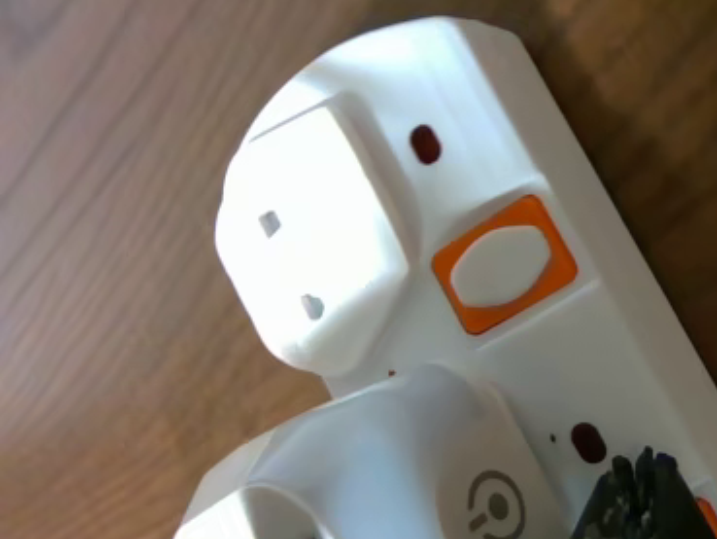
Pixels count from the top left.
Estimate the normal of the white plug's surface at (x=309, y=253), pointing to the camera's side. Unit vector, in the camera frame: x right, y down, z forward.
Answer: [-0.75, 0.17, -0.64]
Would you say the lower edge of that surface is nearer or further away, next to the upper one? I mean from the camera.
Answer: Further away
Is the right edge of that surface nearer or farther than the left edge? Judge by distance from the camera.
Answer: Nearer
